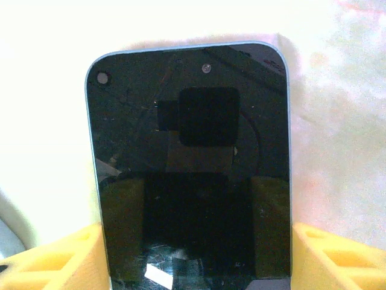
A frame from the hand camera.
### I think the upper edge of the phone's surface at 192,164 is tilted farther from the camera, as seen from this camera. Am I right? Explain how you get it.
Normal (right, down, forward): (-0.01, 0.11, -0.99)
Result: No

